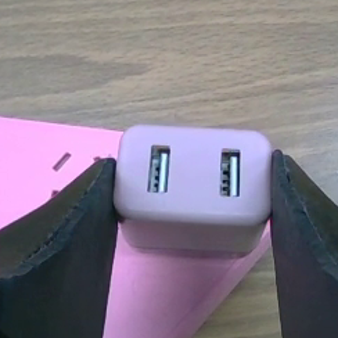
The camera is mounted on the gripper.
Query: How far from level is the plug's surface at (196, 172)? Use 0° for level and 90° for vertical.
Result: 8°
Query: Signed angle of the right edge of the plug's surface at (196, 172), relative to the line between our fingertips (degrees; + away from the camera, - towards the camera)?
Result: 2
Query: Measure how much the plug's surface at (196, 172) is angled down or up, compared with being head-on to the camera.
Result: 12° up
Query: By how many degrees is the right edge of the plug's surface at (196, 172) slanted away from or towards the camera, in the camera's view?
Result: 0°
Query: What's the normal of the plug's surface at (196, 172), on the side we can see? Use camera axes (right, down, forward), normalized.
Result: x=-0.05, y=-0.22, z=-0.97
